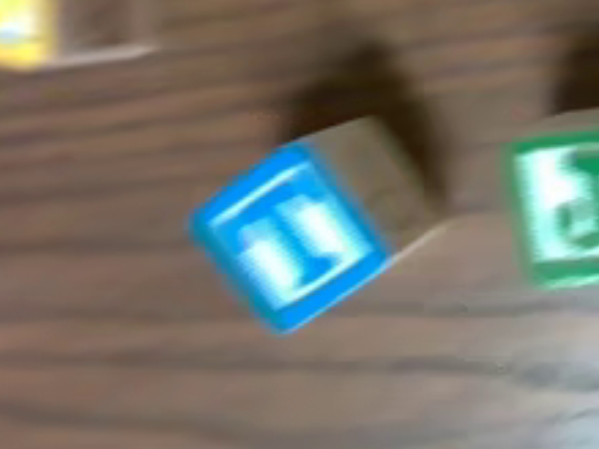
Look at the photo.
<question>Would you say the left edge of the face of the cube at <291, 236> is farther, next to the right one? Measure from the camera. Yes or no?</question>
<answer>yes</answer>
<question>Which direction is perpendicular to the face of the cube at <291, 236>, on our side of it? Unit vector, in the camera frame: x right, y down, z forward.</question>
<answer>x=-0.49, y=0.25, z=-0.84</answer>
